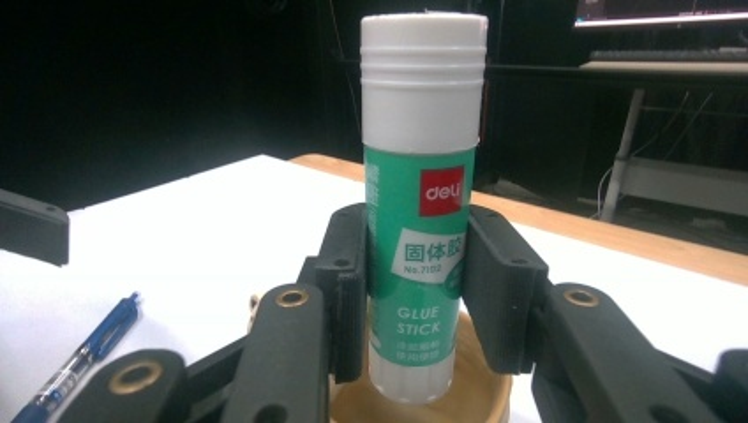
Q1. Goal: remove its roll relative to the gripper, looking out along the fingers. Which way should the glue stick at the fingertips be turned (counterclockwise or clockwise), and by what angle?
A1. 0 deg.

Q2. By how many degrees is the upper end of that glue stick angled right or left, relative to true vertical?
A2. 1 deg right.

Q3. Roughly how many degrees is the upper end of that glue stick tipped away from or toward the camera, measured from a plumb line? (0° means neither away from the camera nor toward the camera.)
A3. 9 deg away.

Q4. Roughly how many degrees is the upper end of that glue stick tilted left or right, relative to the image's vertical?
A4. 2 deg right.

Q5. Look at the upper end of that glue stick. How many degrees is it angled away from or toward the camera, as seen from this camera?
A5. 21 deg toward.

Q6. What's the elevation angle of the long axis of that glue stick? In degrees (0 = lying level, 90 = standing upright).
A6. 81 deg.

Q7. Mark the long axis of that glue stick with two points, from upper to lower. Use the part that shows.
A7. x=427, y=13 and x=411, y=403

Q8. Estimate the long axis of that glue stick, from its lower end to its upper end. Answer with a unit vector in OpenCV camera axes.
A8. [0.01, -0.96, -0.29]

